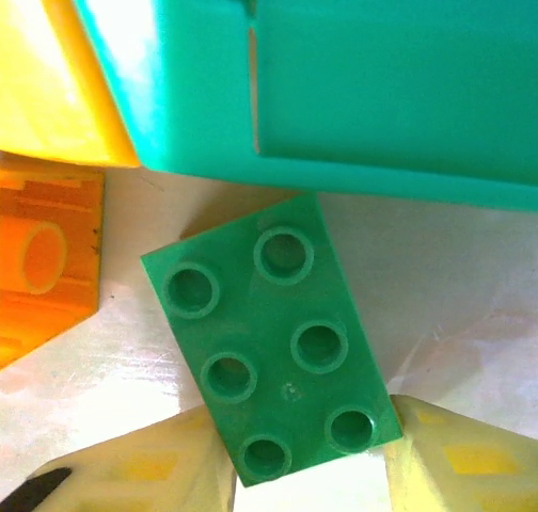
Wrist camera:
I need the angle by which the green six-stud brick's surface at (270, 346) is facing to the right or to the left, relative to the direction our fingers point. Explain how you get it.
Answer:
Normal (right, down, forward): [-0.07, 0.12, -0.99]
Fingers: [0.07, -0.42, 0.91]
Result: 1° right
